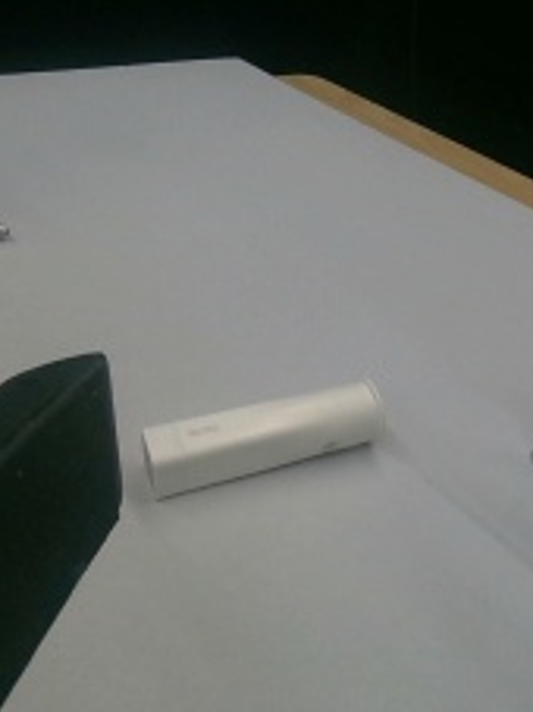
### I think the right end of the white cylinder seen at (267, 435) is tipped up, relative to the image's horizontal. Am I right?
Yes

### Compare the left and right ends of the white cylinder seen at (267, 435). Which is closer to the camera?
Left

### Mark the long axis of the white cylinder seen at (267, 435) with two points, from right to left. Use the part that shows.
(380, 404) and (148, 468)

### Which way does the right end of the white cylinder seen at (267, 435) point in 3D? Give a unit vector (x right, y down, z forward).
[0.93, -0.21, 0.30]

